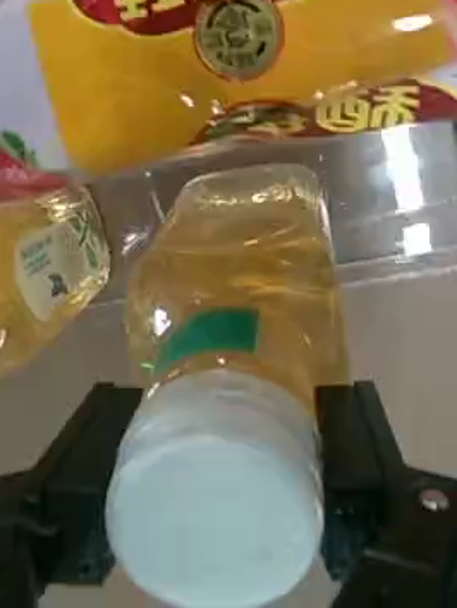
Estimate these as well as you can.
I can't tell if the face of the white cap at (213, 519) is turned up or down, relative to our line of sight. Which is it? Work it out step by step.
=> Normal (right, down, forward): x=-0.08, y=0.32, z=-0.94
Result: Down.
